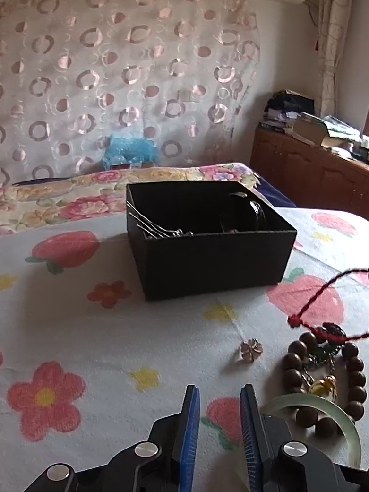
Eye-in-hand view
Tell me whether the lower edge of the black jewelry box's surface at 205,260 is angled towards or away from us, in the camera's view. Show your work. Normal (right, down, forward): x=0.28, y=0.50, z=-0.82
Result: away from us
